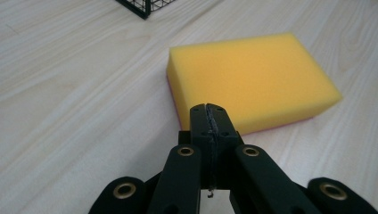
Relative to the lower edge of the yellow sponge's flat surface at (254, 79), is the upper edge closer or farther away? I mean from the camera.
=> Farther away
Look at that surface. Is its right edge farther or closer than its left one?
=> Farther
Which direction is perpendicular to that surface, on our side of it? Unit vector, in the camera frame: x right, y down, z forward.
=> x=0.10, y=-0.46, z=-0.88
